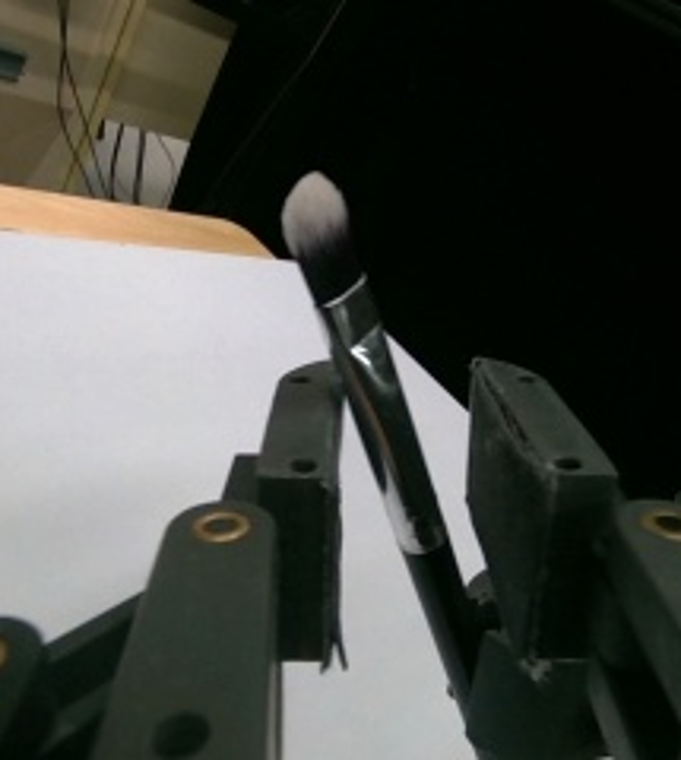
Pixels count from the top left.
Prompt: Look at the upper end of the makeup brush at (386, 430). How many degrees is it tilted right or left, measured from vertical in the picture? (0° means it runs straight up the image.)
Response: 19° left

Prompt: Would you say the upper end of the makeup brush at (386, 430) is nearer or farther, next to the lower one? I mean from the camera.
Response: Nearer

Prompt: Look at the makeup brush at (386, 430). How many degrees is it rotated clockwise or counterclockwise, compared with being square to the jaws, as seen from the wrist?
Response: 18° counterclockwise

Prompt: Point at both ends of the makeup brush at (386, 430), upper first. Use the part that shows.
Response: (300, 176) and (478, 703)

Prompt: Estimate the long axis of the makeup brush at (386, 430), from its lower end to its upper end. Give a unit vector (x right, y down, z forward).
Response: x=-0.31, y=-0.87, z=-0.38

